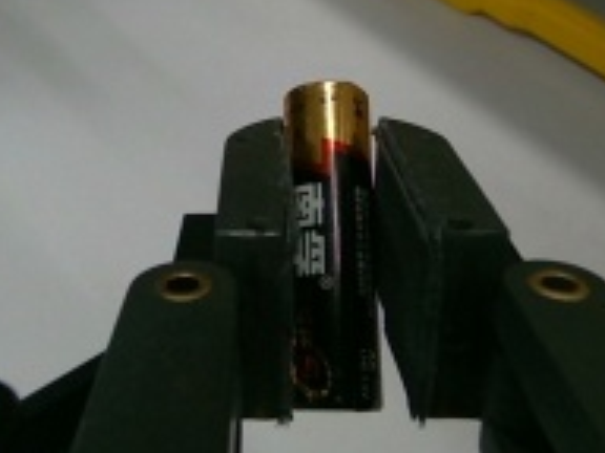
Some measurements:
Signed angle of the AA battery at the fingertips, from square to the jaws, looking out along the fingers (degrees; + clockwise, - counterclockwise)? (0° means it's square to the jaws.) -2
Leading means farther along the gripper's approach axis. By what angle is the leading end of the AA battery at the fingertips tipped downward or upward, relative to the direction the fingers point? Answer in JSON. {"direction": "up", "degrees": 49}
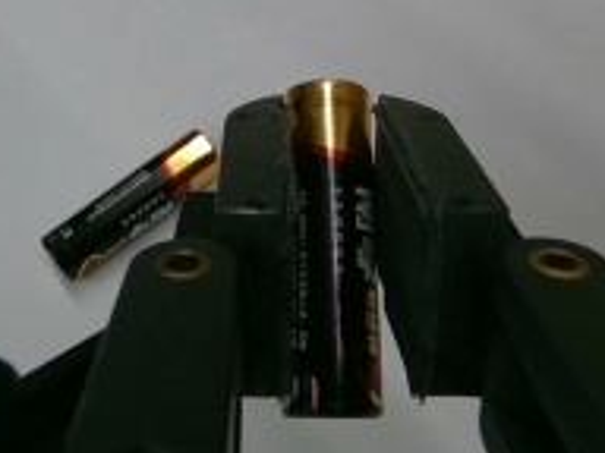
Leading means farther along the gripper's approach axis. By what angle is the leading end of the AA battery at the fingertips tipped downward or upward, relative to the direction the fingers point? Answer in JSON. {"direction": "up", "degrees": 41}
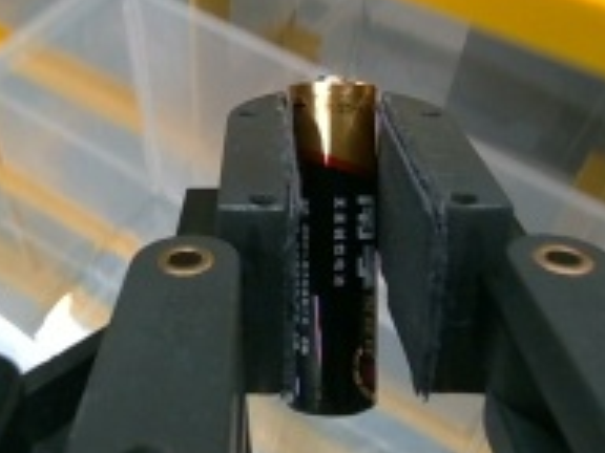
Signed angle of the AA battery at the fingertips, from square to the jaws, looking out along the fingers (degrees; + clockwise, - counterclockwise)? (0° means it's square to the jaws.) 2
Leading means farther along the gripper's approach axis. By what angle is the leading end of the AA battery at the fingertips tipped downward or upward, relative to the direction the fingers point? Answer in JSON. {"direction": "up", "degrees": 57}
